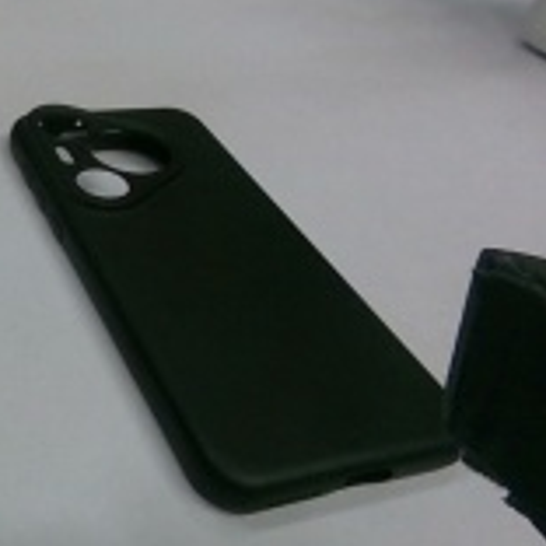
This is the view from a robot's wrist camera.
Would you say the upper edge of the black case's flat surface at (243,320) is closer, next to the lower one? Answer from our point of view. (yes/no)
no
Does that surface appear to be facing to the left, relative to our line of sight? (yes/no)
no
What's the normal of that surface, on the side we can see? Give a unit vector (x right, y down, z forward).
[0.33, -0.74, -0.59]
